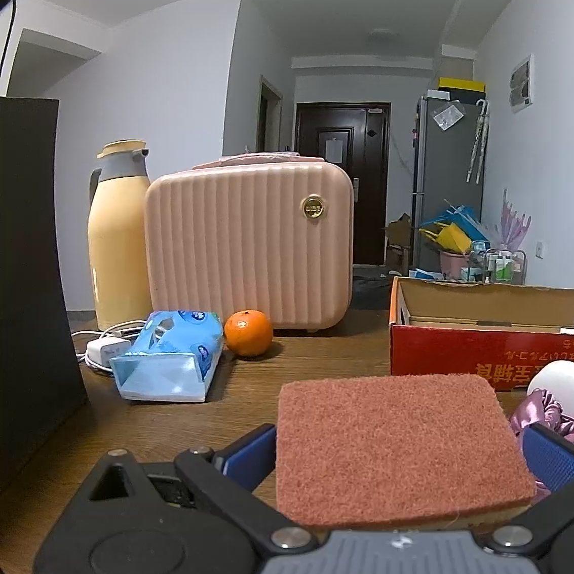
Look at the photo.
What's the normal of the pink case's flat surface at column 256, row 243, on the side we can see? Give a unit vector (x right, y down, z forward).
x=-0.18, y=0.24, z=-0.95
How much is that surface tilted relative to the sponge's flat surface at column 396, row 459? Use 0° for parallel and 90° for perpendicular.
77 degrees
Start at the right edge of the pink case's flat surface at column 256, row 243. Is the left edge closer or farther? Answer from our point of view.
Farther
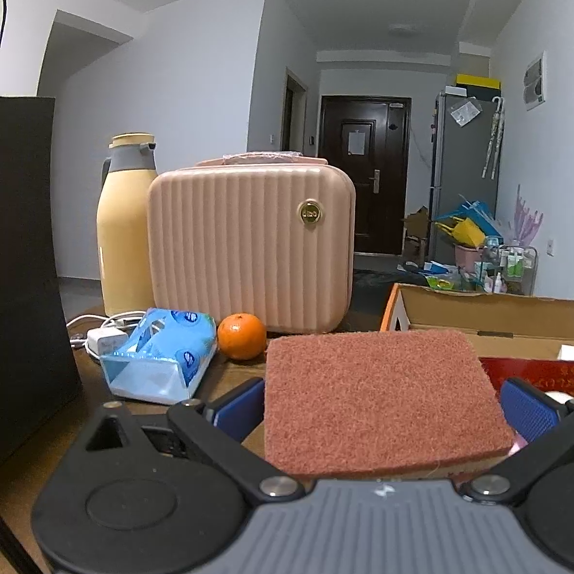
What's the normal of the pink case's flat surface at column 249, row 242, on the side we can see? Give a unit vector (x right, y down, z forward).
x=-0.25, y=0.28, z=-0.93
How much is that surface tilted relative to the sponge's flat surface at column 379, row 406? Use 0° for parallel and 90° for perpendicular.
74 degrees
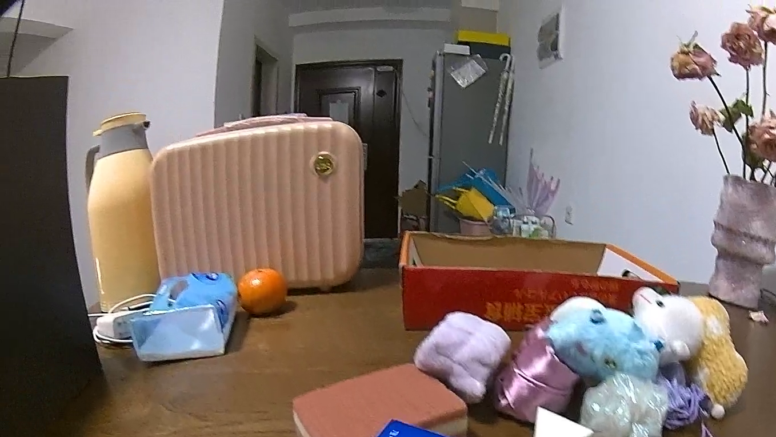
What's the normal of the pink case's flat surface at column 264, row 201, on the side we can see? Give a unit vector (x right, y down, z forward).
x=0.05, y=0.13, z=-0.99
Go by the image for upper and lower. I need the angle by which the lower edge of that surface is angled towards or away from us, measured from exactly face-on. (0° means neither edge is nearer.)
5 degrees away from us
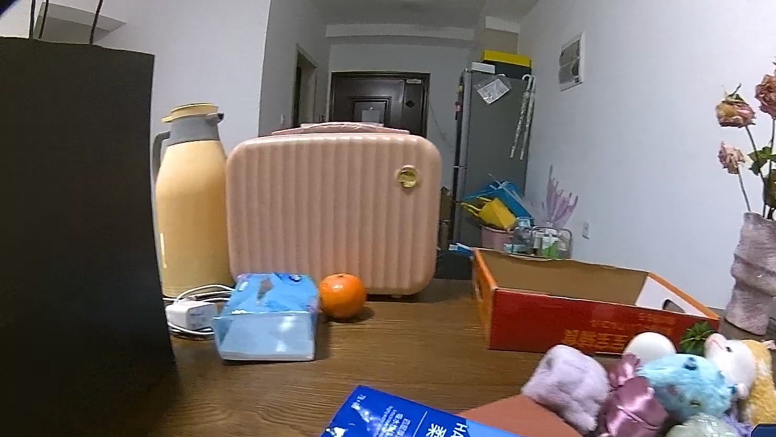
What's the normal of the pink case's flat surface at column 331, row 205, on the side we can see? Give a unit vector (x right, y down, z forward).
x=0.00, y=0.13, z=-0.99
